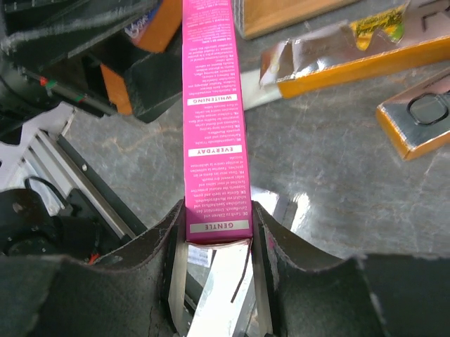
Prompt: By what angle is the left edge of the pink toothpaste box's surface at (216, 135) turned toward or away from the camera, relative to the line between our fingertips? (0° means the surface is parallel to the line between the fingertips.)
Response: Away from the camera by 4 degrees

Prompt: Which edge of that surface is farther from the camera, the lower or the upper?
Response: The upper edge

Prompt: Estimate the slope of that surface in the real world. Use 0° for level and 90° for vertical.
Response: 25 degrees

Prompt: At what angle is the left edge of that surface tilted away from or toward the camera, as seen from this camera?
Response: Away from the camera by 6 degrees

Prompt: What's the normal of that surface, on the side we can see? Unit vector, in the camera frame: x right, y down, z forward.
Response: [-0.06, -0.32, -0.95]

